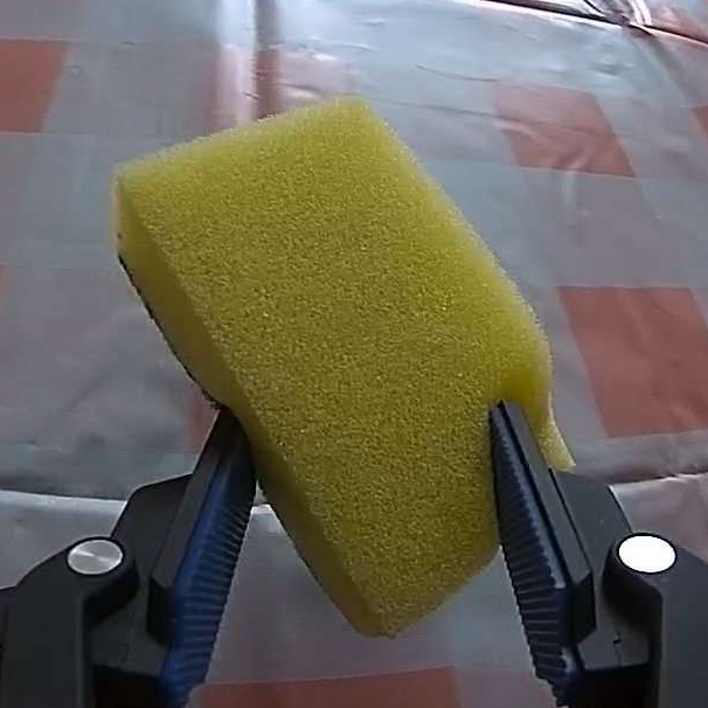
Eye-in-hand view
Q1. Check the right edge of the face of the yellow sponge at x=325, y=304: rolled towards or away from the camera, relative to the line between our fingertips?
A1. away

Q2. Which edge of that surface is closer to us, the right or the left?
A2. left

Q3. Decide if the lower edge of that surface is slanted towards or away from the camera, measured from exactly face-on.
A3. towards

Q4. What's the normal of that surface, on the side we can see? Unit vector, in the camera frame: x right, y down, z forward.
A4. (0.29, -0.37, -0.88)

